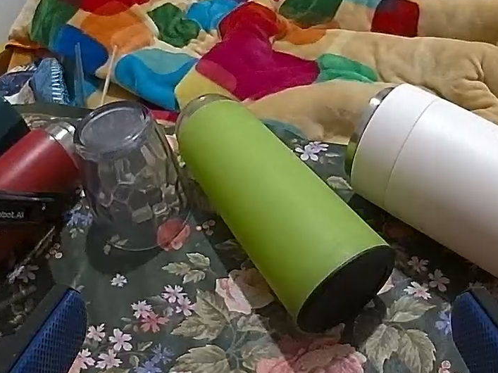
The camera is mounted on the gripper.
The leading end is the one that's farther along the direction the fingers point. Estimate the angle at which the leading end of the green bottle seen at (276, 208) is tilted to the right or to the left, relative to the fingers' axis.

left by 33°

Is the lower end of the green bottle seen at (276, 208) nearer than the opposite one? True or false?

true

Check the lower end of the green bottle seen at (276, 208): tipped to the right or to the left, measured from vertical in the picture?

right

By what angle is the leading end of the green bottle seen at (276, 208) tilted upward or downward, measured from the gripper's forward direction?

up by 27°

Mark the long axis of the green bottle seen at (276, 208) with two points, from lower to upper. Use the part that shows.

(361, 313) and (191, 102)

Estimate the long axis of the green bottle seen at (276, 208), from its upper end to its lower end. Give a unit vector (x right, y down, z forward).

(0.47, 0.61, -0.64)

